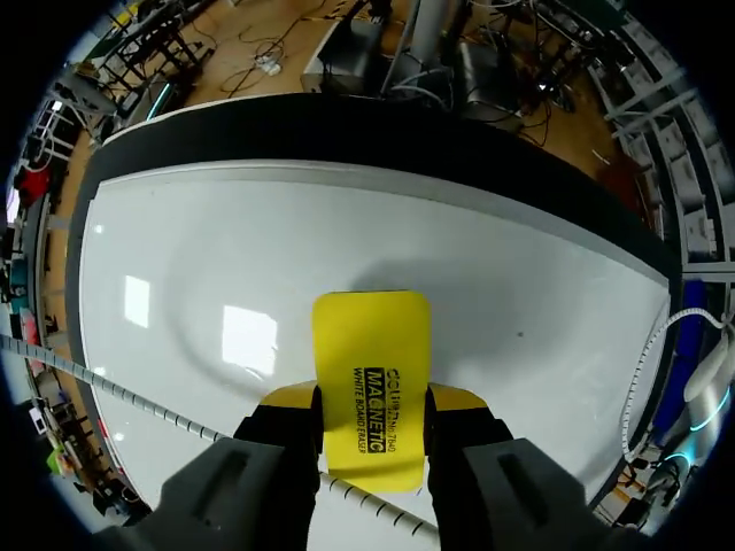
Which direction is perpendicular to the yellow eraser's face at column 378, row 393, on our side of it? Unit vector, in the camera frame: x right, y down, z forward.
(-0.02, -0.10, -1.00)

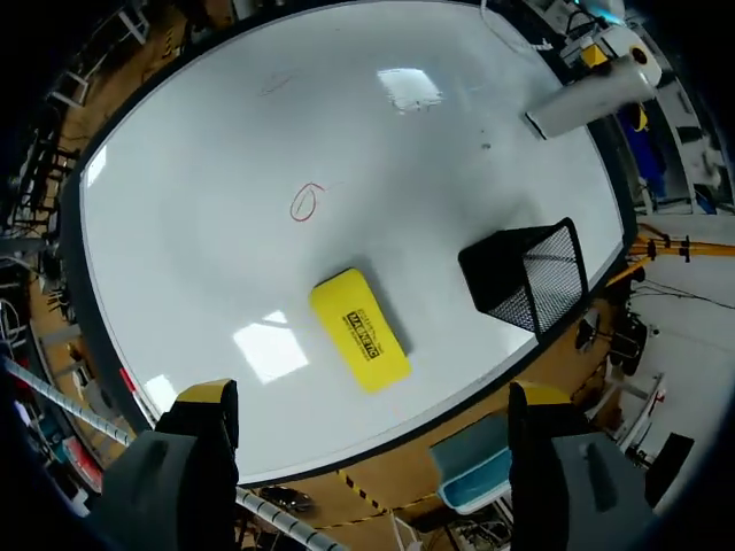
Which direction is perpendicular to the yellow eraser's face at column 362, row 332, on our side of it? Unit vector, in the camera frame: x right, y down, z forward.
(0.08, 0.08, -0.99)

